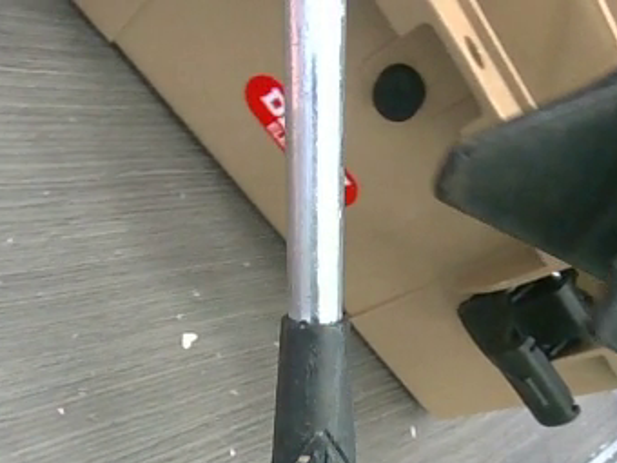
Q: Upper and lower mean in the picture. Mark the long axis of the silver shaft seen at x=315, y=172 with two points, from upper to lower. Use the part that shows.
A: x=317, y=0 and x=313, y=322
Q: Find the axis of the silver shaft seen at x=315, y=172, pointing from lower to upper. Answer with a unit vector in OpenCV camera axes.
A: [0.01, -0.99, -0.12]
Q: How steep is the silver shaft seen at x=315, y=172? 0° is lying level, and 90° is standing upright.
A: 27°
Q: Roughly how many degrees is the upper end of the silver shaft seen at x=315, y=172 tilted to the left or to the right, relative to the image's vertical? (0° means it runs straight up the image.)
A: 1° to the right
